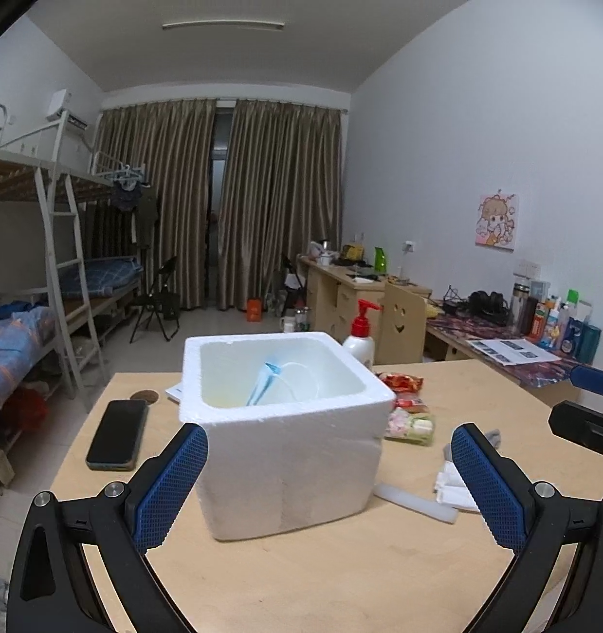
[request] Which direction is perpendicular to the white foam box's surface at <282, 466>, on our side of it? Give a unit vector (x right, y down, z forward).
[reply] (0.31, 0.29, -0.91)
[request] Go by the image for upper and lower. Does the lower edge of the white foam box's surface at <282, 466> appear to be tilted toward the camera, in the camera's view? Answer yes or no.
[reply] No.
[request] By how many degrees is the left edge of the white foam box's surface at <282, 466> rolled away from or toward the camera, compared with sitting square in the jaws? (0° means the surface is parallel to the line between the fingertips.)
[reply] 22 deg toward.
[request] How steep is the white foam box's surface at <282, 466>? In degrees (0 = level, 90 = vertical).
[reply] 90 deg.
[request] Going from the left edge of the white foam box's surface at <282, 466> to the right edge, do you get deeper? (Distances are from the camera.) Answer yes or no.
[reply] Yes.
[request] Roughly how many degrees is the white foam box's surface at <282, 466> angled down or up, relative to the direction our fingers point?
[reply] 7 deg down.
